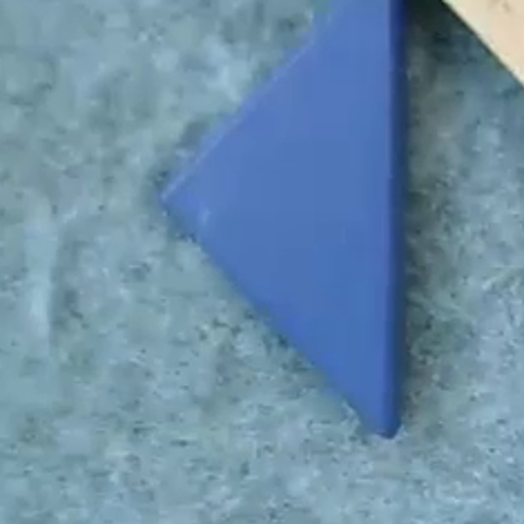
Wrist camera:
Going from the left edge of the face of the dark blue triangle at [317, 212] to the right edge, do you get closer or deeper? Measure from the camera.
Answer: closer
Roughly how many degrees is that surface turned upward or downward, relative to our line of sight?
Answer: 3 degrees down
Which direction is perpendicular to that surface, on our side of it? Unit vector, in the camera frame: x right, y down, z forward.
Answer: [-0.36, 0.10, -0.93]
